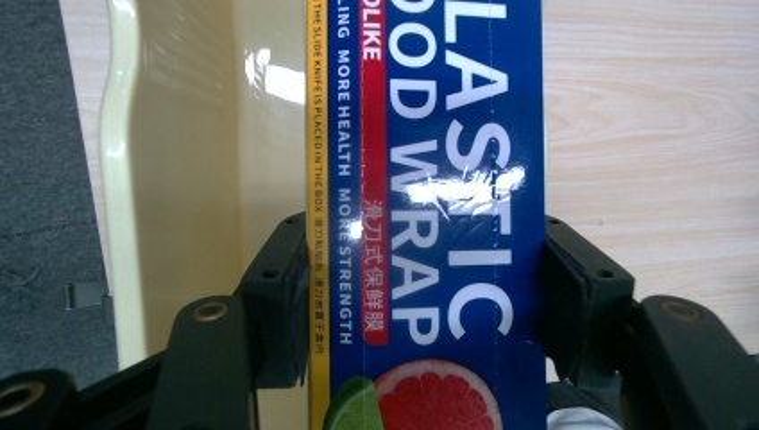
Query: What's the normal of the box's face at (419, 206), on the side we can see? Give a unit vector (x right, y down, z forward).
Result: [0.08, -0.04, -1.00]
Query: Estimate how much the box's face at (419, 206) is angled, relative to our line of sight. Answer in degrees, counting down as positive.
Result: -3
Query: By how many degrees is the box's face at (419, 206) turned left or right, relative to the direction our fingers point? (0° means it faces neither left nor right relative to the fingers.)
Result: 5 degrees right
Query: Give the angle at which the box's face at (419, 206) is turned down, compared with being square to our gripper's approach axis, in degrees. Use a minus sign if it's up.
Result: -20
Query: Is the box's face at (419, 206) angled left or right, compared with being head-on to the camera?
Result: right
